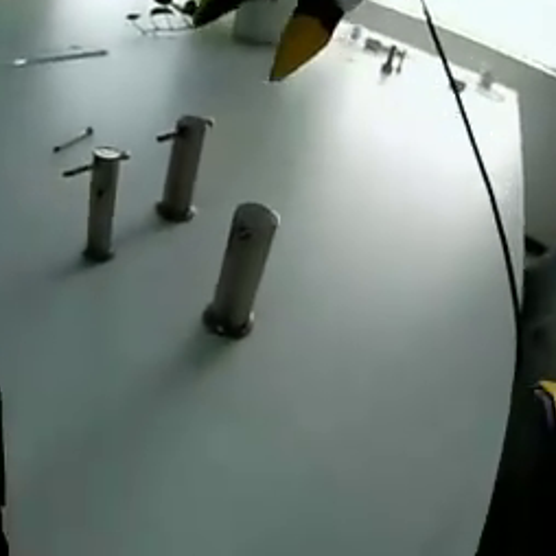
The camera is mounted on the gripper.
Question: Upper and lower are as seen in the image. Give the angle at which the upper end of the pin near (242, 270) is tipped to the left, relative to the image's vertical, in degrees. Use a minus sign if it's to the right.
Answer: -16

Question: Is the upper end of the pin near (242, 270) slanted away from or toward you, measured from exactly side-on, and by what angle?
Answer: 39 degrees toward me

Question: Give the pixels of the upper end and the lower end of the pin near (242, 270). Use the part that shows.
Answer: (261, 204) and (223, 335)

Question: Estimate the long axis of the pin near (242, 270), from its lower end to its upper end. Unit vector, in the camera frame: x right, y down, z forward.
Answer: [0.26, -0.75, -0.61]

